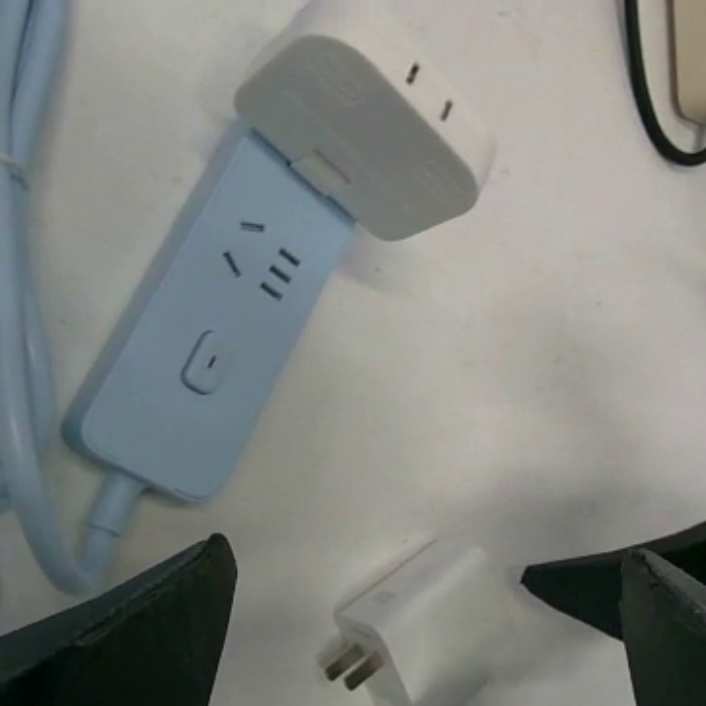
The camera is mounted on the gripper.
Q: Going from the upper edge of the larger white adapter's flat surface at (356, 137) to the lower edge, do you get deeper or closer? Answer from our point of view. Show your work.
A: Normal (right, down, forward): x=-0.36, y=0.83, z=-0.42
Result: Deeper
